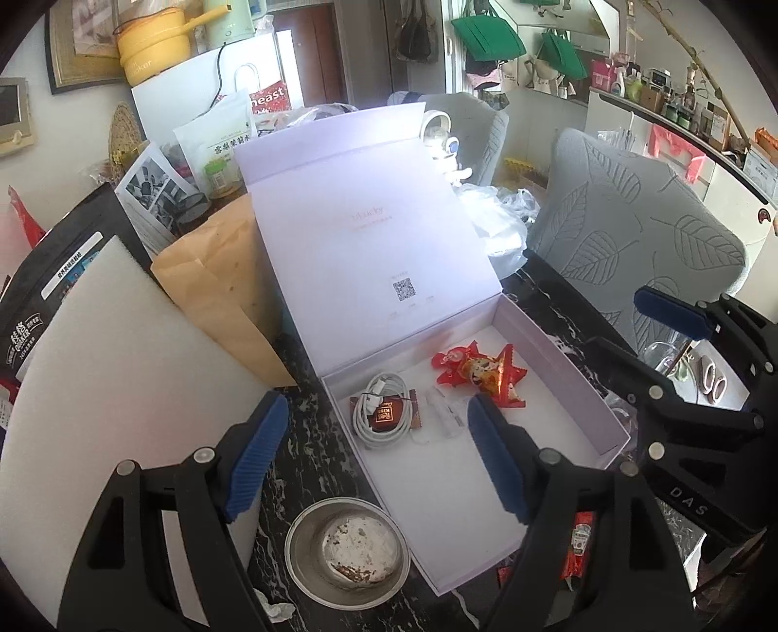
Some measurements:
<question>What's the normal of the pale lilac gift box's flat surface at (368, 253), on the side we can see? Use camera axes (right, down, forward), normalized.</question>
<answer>[0.21, -0.14, -0.97]</answer>
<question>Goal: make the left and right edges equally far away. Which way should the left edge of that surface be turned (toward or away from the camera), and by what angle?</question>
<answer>turn it 9 degrees away from the camera</answer>
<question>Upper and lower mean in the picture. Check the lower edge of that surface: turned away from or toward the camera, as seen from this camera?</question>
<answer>toward the camera</answer>
